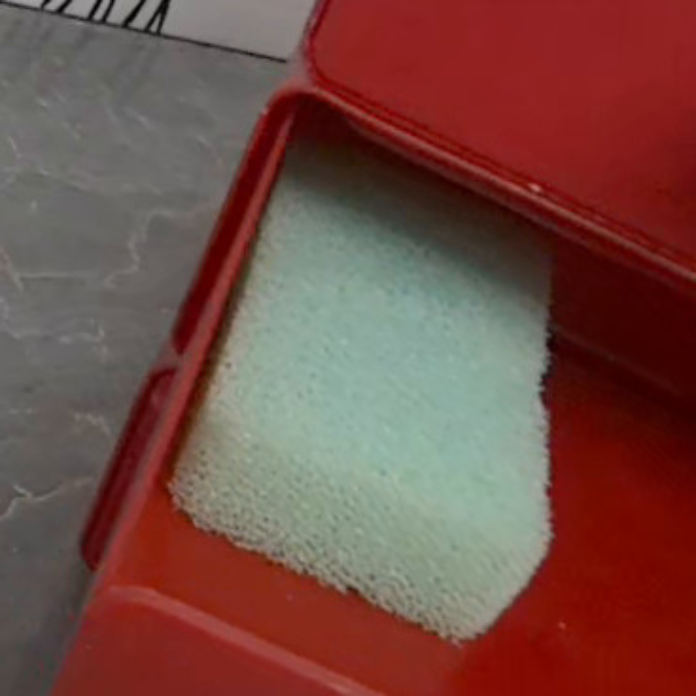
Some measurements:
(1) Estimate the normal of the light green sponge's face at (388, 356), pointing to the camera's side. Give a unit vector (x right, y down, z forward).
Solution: (0.40, -0.69, -0.60)
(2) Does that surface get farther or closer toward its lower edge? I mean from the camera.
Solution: Closer.
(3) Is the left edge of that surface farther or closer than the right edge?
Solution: Closer.
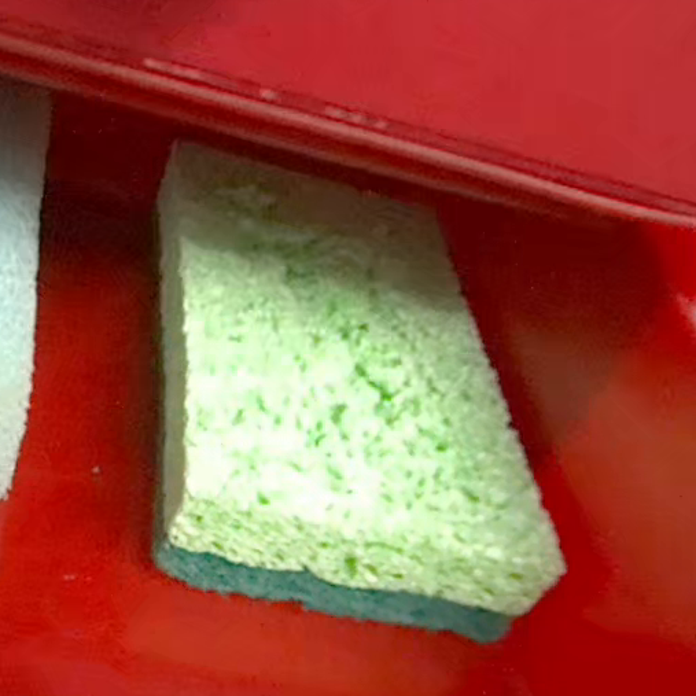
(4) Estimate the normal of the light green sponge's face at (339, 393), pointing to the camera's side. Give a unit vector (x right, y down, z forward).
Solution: (0.38, -0.74, -0.55)
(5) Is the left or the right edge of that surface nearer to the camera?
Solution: The left edge.
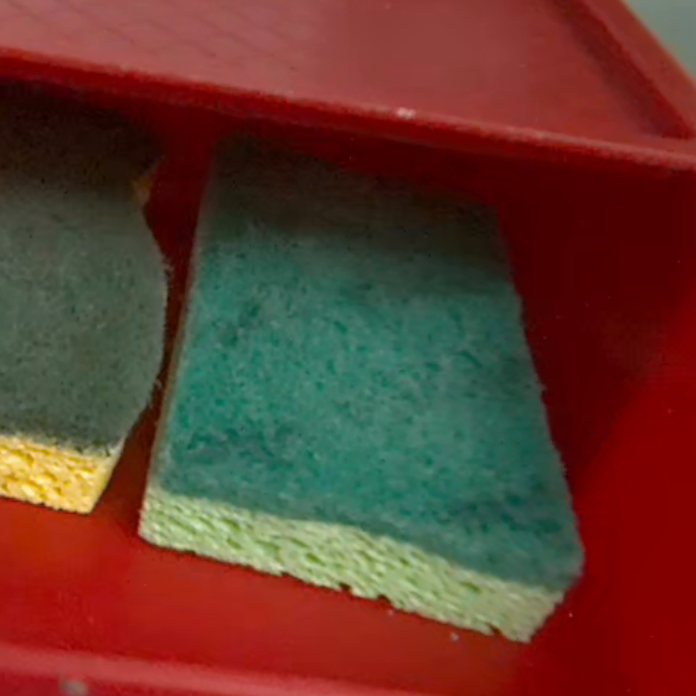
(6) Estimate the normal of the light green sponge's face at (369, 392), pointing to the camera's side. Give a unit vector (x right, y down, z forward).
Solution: (0.28, -0.73, -0.62)
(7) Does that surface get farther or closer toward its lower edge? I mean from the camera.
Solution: Closer.
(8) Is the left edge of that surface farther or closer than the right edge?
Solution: Closer.
